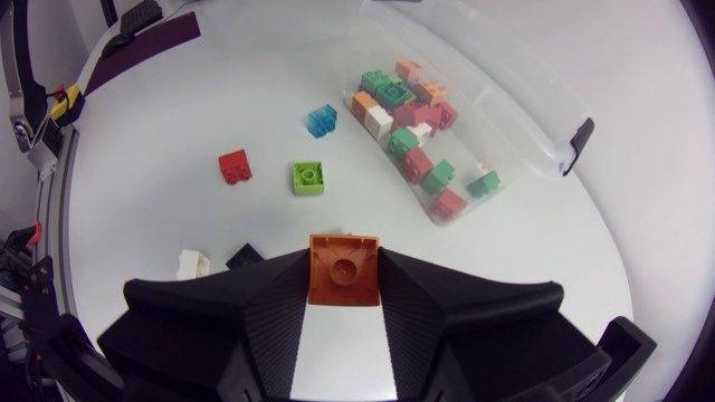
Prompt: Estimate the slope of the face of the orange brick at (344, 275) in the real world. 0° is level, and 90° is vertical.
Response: 16 degrees

